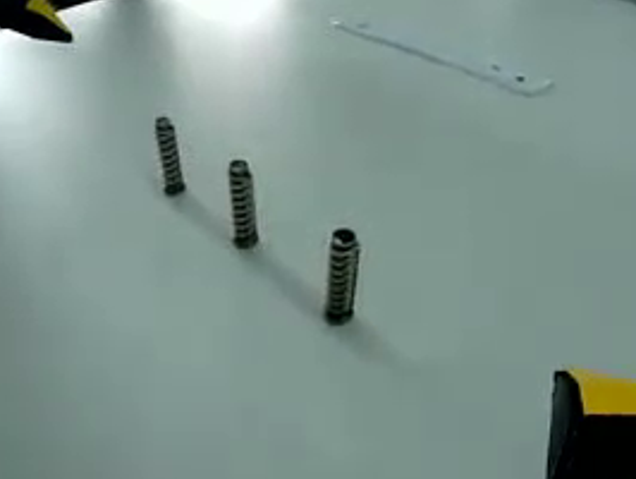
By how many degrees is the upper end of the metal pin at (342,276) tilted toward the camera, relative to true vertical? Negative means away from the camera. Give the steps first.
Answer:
Ends: upper (346,228); lower (337,324)
Axis, lower to upper (right, down, forward): [0.02, -0.76, -0.65]
Up: [0.02, -0.73, -0.68]
Result: -2
